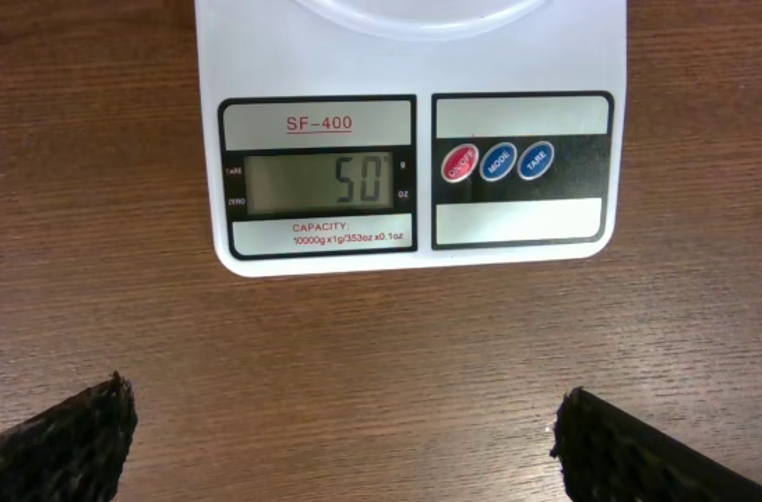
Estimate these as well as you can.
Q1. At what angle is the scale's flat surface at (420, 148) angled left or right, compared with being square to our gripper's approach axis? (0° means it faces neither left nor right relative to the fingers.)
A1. Right by 6°.

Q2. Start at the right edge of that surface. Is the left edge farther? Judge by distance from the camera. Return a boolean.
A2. False

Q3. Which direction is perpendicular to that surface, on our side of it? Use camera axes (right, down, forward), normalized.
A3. x=0.16, y=0.18, z=-0.97

